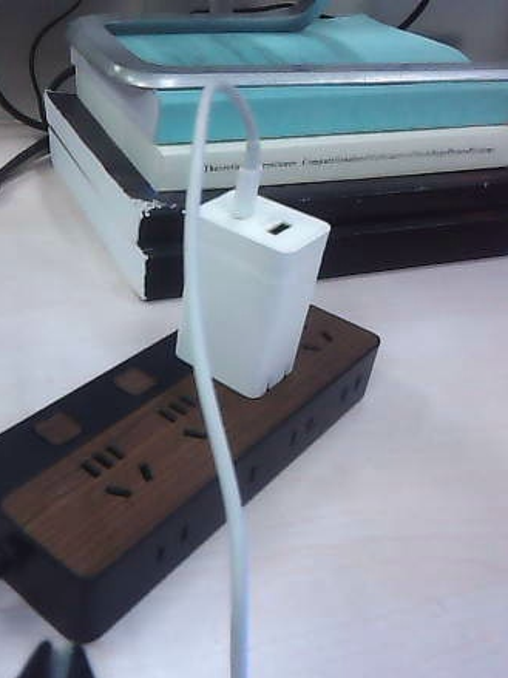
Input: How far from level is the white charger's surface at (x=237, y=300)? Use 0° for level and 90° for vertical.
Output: 87°
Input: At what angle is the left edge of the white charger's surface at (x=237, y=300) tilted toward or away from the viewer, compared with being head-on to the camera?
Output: away by 33°
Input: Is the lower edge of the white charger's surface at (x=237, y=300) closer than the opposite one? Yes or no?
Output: no
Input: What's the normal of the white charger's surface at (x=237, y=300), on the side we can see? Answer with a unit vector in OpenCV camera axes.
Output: x=-0.50, y=0.37, z=-0.78
